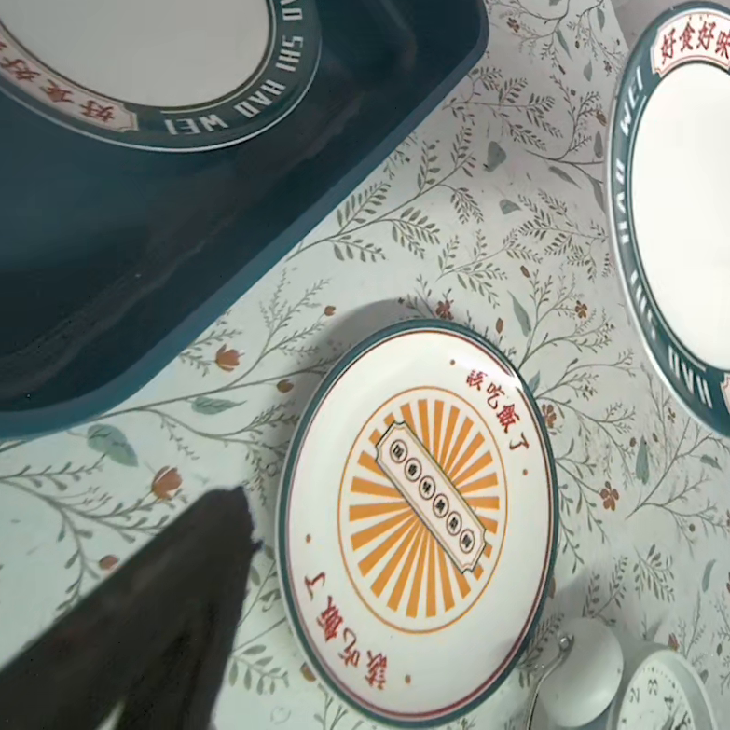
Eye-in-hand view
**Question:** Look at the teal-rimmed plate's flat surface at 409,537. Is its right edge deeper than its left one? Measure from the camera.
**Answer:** yes

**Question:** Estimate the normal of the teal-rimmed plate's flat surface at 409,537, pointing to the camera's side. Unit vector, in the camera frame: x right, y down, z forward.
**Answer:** (0.50, -0.18, -0.85)

